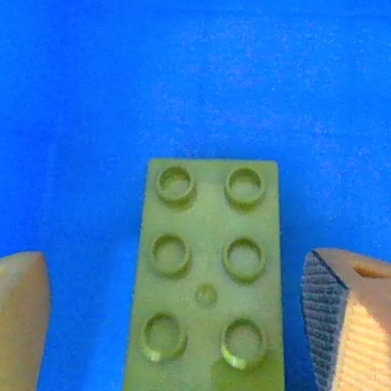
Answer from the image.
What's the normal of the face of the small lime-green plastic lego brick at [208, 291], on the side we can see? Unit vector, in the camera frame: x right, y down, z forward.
[-0.07, -0.30, -0.95]
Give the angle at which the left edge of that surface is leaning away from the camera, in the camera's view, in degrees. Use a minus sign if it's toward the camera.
2
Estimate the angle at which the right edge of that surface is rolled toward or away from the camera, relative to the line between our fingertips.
6° toward the camera
